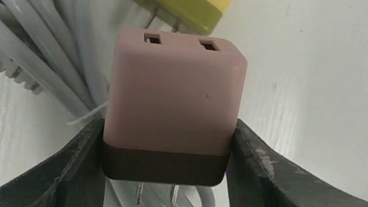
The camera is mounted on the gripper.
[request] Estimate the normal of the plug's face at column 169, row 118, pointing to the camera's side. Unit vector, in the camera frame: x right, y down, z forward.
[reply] (0.11, 0.39, -0.92)
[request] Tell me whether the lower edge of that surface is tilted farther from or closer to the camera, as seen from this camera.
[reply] Farther.
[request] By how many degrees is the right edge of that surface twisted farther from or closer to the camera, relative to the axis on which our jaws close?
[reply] Farther by 4 degrees.
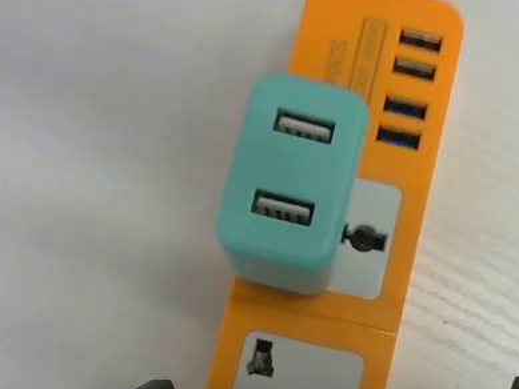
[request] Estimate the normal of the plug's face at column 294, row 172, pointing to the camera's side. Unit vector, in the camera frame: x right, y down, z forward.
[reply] (-0.07, -0.29, -0.96)
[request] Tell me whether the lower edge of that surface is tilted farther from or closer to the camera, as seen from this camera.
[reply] Closer.
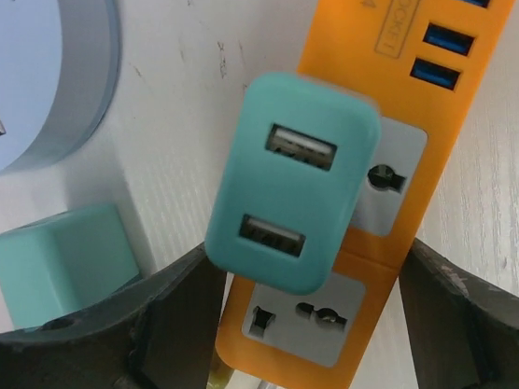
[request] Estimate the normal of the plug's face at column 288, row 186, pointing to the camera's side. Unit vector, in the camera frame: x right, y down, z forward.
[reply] (-0.23, 0.21, -0.95)
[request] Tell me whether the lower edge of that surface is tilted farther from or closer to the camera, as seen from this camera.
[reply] Farther.
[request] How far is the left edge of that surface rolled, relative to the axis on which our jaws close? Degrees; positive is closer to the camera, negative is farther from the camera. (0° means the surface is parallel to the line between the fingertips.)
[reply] -5
